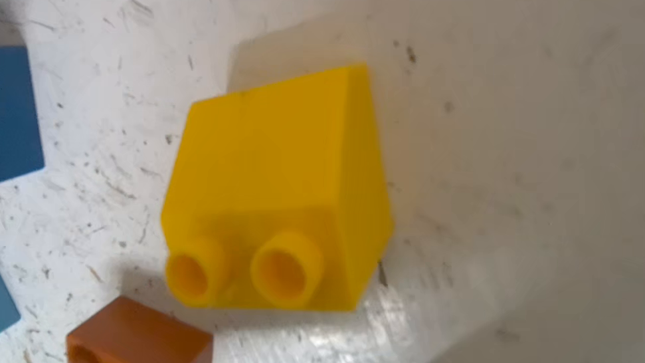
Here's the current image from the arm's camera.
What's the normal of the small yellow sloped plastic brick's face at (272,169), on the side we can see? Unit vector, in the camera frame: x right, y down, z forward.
[-0.32, -0.48, -0.82]

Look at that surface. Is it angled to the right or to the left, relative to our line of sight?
Left.

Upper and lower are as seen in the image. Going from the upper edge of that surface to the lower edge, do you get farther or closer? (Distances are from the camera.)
Closer.

